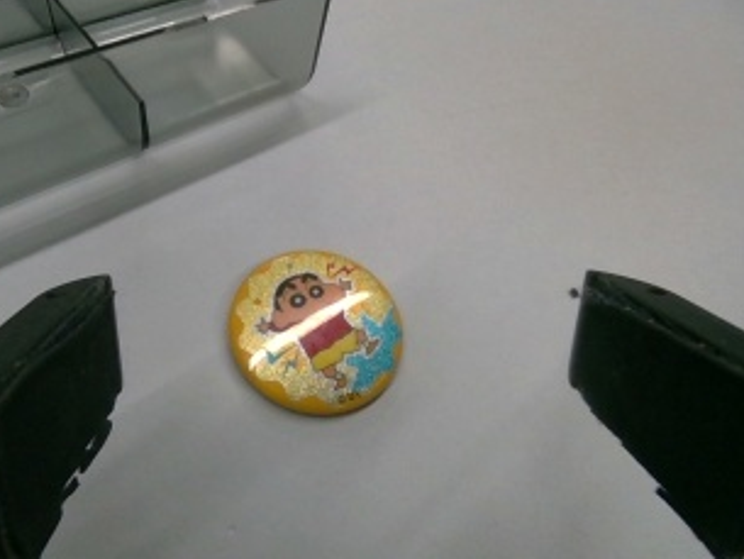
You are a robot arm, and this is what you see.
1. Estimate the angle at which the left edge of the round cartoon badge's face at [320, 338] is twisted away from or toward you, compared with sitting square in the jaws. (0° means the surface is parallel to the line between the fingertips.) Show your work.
Normal (right, down, forward): x=0.25, y=-0.48, z=-0.84
Line between the fingertips: x=0.99, y=0.00, z=0.15
Result: 7° toward.
